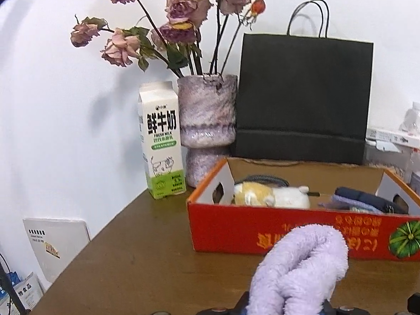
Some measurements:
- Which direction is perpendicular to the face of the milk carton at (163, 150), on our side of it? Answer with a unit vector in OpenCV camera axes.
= (0.38, 0.18, -0.91)
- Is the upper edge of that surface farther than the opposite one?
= no
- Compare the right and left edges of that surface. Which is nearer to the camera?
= left
